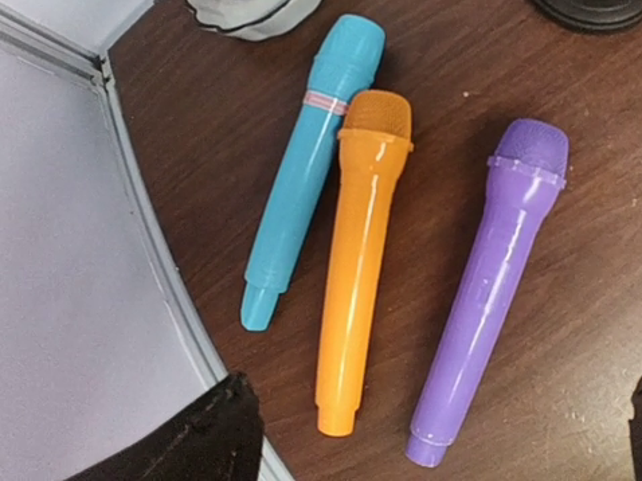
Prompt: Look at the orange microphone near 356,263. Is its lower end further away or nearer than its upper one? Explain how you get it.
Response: Ends: lower 334,436; upper 386,91
Axis, upper to lower (right, down, forward): (-0.15, 0.98, 0.12)
Result: further away

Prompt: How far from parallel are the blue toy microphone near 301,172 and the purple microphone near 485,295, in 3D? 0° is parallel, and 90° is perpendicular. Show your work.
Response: Ends: lower 250,330; upper 364,17
Axis, upper to lower (right, down, forward): (-0.33, 0.92, 0.19)
Other ends: upper 543,122; lower 419,464
Other axis, lower to upper: (0.30, -0.93, -0.19)
Result: 2 degrees

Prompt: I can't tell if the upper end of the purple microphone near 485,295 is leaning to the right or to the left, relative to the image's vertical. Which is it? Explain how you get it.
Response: Ends: upper 543,122; lower 419,464
Result: to the right

